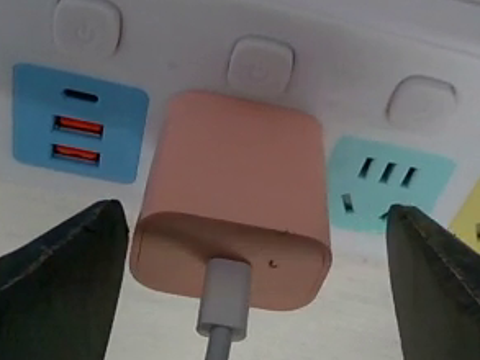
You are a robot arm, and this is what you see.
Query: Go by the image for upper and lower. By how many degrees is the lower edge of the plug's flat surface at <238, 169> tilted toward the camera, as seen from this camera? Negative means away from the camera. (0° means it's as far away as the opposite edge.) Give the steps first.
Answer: Normal (right, down, forward): [0.17, -0.68, -0.71]
Result: 45
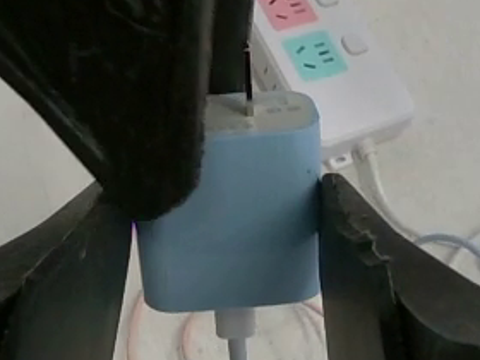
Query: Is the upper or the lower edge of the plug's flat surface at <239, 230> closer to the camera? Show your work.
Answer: Normal (right, down, forward): [0.03, 0.36, -0.93]
Result: upper
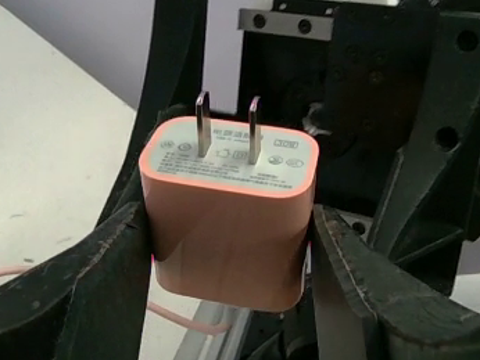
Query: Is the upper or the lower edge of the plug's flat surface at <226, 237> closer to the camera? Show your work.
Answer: Normal (right, down, forward): [-0.19, 0.63, -0.75]
Result: upper
